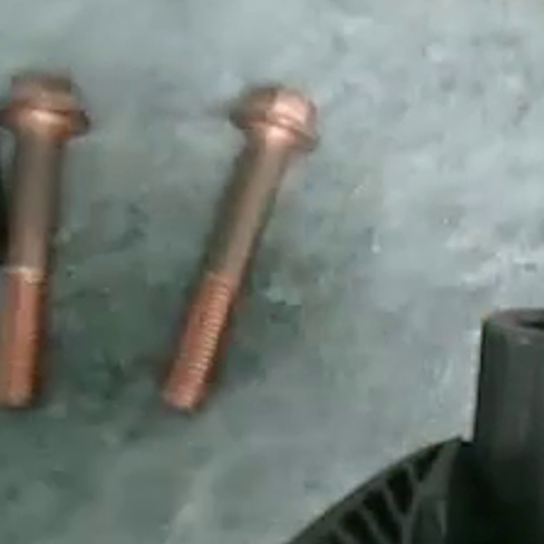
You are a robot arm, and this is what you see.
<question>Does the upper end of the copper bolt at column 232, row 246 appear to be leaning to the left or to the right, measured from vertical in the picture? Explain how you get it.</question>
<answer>Ends: upper column 290, row 88; lower column 172, row 409
Result: right</answer>
